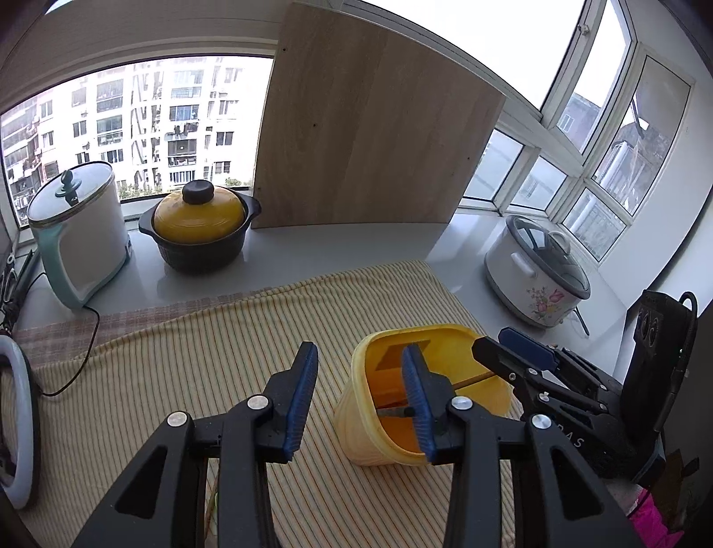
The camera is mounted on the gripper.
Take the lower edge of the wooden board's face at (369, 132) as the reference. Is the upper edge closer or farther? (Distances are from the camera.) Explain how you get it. Normal (right, down, forward): (0.45, 0.66, -0.60)
Result: Closer
